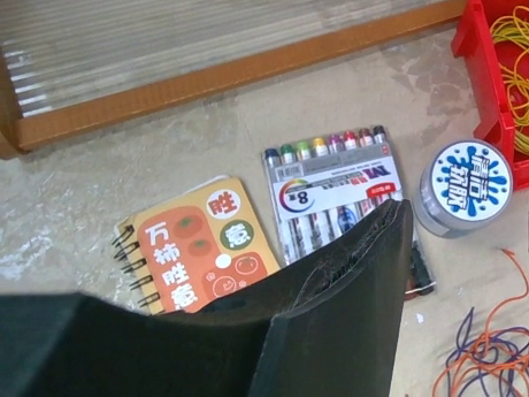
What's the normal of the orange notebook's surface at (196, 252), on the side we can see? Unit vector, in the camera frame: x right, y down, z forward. (-0.09, -0.25, -0.96)
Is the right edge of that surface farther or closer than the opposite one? closer
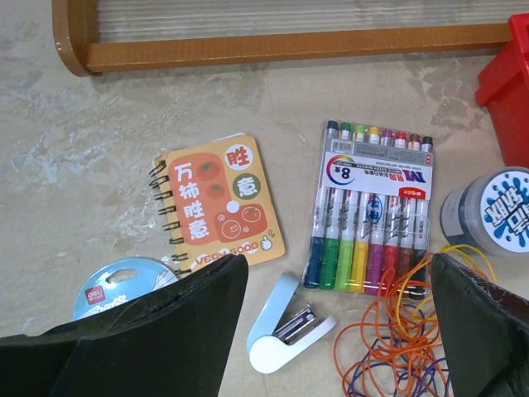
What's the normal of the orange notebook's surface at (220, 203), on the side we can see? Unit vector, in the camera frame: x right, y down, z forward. (-0.07, -0.17, -0.98)
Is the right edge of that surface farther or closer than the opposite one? closer
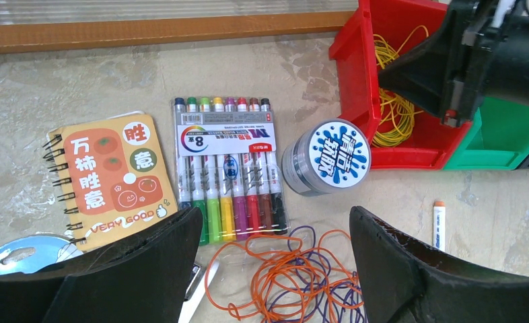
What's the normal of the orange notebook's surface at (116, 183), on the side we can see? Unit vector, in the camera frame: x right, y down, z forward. (0.26, -0.20, -0.94)
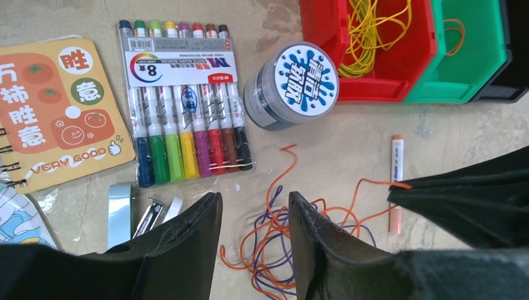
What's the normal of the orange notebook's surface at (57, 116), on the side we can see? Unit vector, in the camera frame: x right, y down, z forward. (0.40, -0.10, -0.91)
